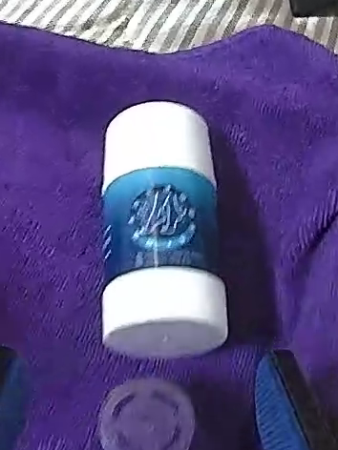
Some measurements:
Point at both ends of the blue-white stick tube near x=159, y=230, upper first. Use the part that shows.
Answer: x=157, y=102 and x=161, y=358
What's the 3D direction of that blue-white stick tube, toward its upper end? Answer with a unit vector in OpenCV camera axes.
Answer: (-0.02, -0.88, 0.47)
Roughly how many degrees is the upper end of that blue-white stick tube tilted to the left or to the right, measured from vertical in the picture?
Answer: To the left by 1°.
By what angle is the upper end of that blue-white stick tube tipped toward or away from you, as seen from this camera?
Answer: Away from me by 29°.
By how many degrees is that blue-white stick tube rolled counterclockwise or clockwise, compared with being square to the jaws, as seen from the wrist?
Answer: 0°.
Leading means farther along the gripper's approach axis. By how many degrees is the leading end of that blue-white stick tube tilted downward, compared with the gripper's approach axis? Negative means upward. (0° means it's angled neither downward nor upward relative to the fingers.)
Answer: -46
